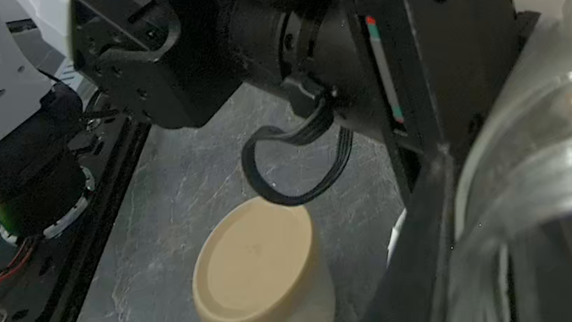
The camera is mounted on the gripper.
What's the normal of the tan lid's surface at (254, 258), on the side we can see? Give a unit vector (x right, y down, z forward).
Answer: [-0.27, -0.58, -0.77]
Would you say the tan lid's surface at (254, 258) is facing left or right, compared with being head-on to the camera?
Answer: left
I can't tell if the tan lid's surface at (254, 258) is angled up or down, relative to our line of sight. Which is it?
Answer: up
